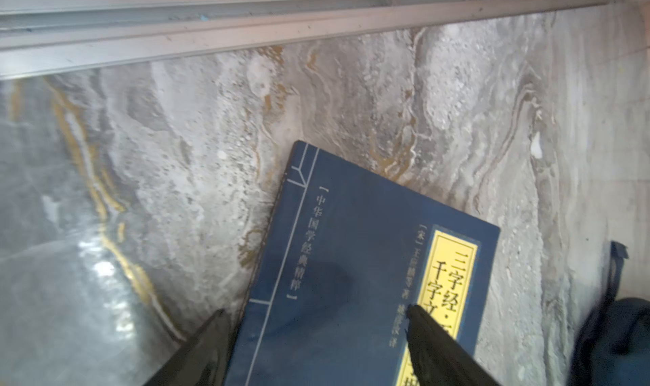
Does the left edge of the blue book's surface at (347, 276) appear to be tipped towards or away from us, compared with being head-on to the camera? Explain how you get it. Normal (right, down, forward): [0.35, -0.01, -0.94]
Result: Towards
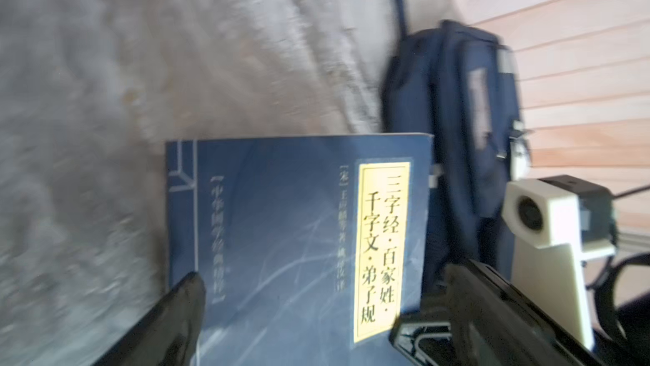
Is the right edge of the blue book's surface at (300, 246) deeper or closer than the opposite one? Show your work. Normal (right, down, forward): [0.48, 0.28, -0.83]
Result: Deeper
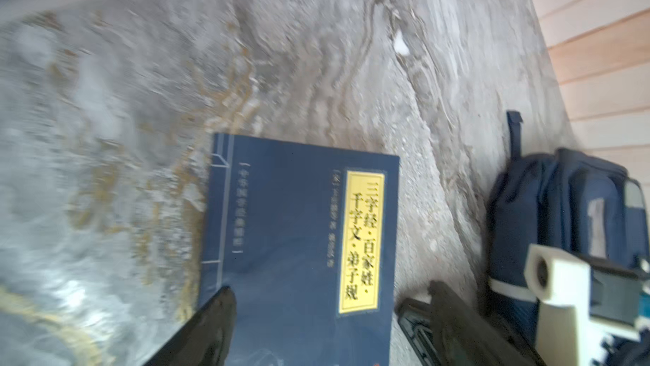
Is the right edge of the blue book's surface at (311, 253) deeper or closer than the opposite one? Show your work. Normal (right, down, forward): [0.42, 0.06, -0.91]
Result: Deeper
